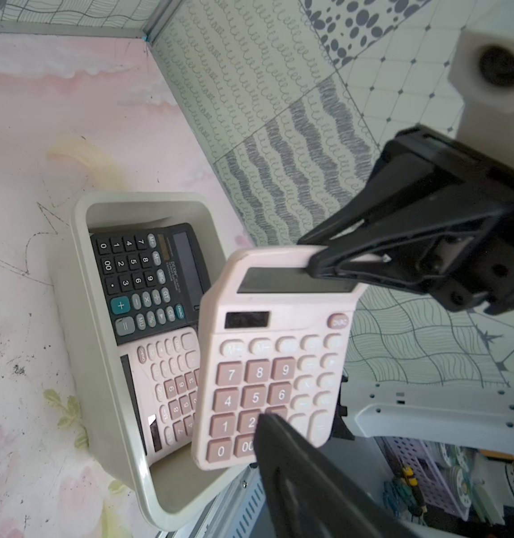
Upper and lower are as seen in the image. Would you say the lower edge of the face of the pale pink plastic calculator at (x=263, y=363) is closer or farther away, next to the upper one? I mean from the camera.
farther away

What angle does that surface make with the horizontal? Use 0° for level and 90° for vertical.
33 deg

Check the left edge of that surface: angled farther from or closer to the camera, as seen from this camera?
closer

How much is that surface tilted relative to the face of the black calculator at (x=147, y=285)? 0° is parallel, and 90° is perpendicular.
29 deg

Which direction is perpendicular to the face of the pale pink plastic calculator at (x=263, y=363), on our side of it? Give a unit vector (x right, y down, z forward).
[0.62, 0.18, -0.77]

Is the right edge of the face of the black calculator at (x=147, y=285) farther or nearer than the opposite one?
farther

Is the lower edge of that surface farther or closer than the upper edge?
closer

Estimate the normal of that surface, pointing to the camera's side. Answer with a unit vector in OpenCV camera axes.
[0.76, -0.26, -0.60]

